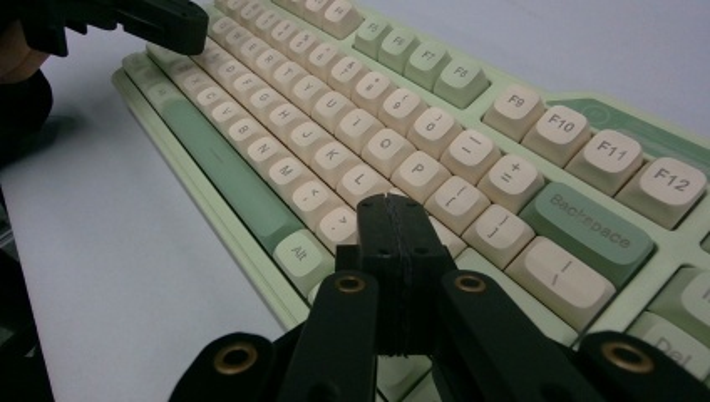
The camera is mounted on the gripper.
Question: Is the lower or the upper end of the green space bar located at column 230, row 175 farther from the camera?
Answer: upper

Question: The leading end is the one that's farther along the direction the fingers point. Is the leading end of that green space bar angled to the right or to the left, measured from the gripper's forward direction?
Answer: left

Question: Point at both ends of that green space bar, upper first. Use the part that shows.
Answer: column 169, row 101 and column 286, row 240

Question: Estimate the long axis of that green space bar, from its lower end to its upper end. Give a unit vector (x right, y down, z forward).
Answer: (-0.64, -0.59, 0.50)

